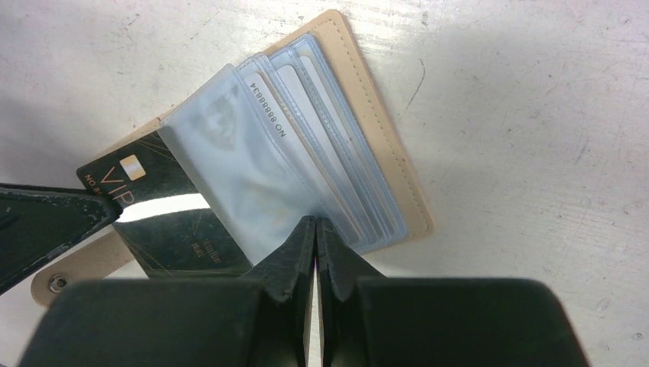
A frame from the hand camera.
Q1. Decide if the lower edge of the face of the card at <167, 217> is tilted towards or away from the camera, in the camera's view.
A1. Away

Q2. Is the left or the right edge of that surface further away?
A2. Left

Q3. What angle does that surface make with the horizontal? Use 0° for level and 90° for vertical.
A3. 7 deg

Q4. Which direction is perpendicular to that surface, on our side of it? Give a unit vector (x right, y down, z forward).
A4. [-0.10, 0.30, -0.95]

